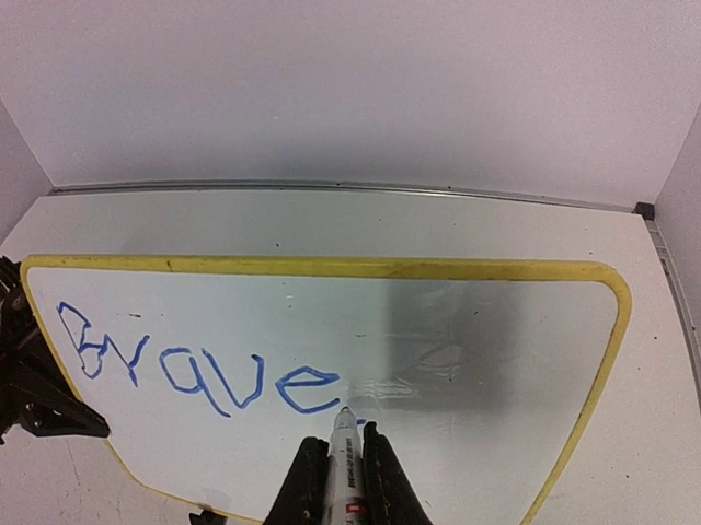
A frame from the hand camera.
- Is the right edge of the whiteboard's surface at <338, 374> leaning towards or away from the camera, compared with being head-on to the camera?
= Towards.
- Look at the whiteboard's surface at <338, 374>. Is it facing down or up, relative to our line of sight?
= Down.
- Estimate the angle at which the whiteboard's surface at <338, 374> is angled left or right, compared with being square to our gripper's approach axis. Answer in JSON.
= {"direction": "left", "degrees": 10}
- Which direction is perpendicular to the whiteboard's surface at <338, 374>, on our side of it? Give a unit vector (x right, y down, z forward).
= x=-0.15, y=0.43, z=-0.89
